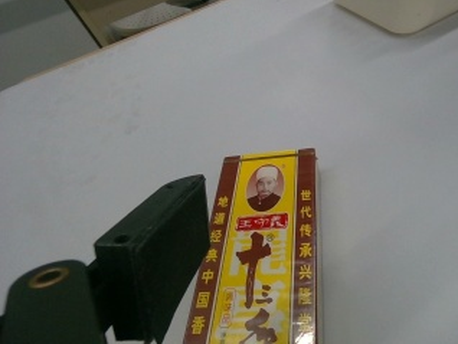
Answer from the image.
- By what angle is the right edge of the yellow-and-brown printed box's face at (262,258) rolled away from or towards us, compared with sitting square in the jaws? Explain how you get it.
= Normal (right, down, forward): x=-0.32, y=-0.62, z=-0.72
Line between the fingertips: x=0.97, y=0.00, z=-0.24
Result: 8° towards us.
